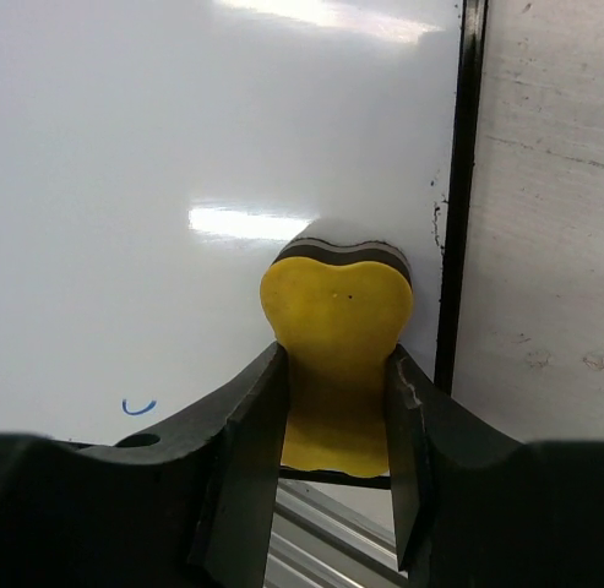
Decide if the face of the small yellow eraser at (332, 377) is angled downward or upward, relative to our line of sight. down
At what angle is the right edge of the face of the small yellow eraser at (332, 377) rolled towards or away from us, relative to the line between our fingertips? towards by 4 degrees
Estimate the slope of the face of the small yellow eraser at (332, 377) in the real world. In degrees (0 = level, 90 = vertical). 22 degrees
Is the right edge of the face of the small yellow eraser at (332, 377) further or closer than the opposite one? closer
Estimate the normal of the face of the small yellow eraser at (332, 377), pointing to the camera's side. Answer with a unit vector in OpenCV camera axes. (-0.19, 0.42, -0.89)
